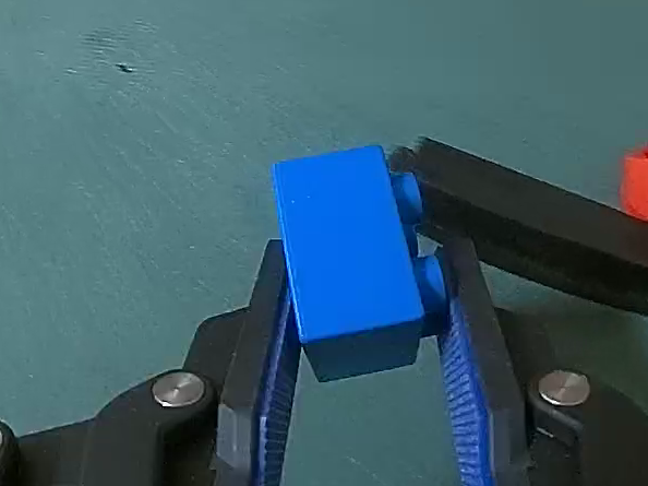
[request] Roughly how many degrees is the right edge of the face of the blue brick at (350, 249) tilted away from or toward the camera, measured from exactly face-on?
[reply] toward the camera by 3 degrees
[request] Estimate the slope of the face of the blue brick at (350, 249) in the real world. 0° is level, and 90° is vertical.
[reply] 11 degrees
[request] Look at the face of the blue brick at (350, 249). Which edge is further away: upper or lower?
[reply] the upper edge
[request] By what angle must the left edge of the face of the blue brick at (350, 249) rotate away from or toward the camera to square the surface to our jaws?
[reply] turn it toward the camera by 2 degrees
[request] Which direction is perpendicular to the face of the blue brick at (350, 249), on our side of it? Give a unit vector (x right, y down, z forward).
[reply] [-0.08, -0.43, -0.90]
